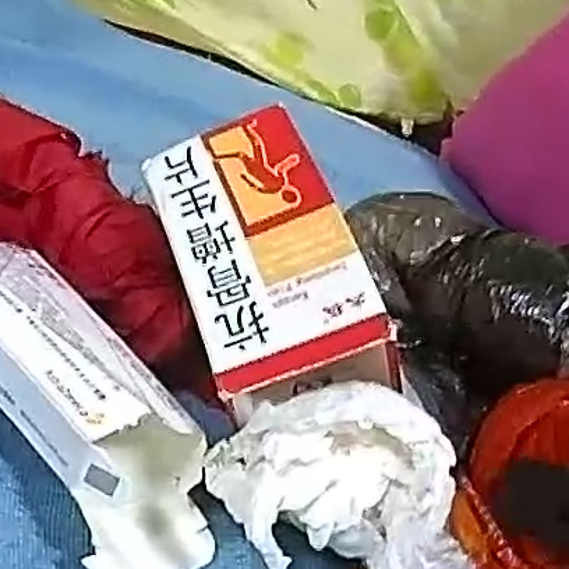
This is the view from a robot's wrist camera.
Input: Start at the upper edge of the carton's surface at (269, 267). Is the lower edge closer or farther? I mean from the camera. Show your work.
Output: Normal (right, down, forward): x=-0.18, y=-0.50, z=-0.84
Result: closer
